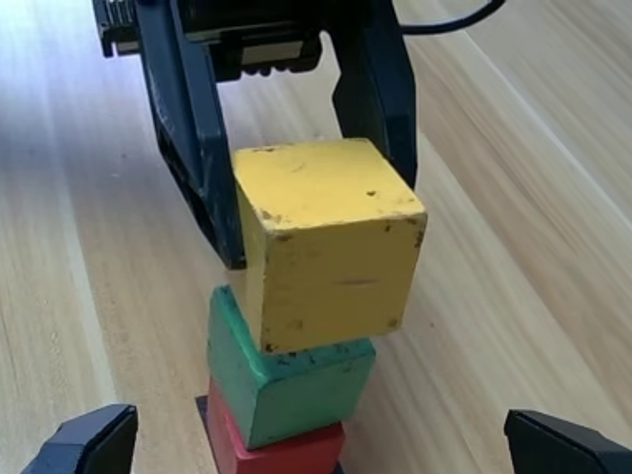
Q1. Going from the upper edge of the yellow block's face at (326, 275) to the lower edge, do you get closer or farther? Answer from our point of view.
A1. Farther

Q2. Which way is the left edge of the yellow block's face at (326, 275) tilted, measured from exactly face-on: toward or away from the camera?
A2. Toward

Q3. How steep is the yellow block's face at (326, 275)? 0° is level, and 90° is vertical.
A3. 78°

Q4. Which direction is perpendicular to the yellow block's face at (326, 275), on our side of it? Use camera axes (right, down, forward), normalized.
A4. [0.29, 0.51, -0.81]

